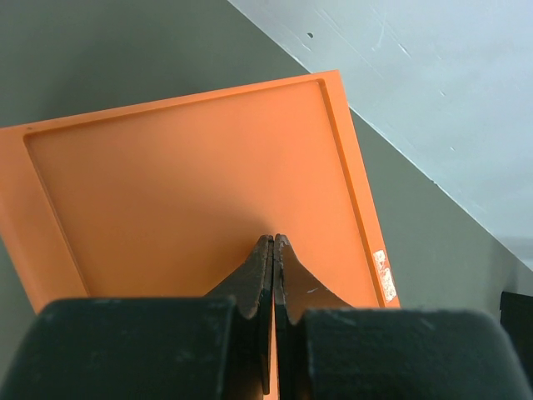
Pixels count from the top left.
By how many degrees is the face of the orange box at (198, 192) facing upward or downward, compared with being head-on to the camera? 4° up
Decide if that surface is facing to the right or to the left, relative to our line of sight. right
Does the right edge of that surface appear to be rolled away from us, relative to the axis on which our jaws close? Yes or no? yes
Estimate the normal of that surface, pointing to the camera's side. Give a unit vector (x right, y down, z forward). (0.39, -0.05, -0.92)
